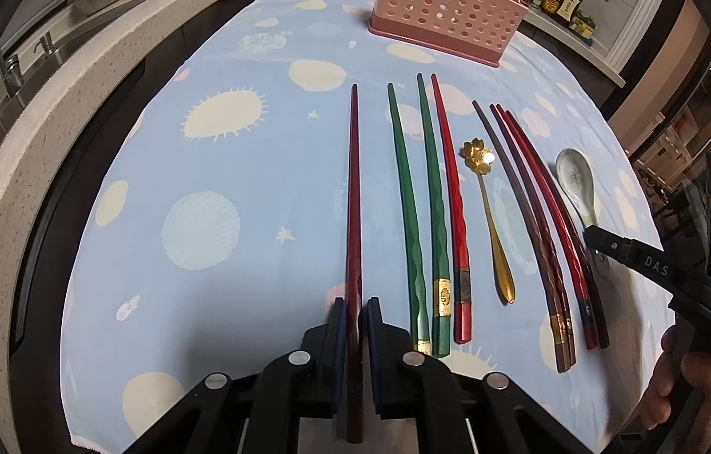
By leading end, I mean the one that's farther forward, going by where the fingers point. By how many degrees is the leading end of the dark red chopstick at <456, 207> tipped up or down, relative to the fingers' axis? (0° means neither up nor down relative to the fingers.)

48 deg up

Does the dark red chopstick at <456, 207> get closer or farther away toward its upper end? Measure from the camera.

farther away

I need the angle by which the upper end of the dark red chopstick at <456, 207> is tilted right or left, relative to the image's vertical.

6 deg left

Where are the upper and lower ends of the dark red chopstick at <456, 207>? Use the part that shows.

<433, 74> and <462, 343>

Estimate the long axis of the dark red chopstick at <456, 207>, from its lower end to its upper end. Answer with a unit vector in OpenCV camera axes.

[0.10, -0.87, 0.48]

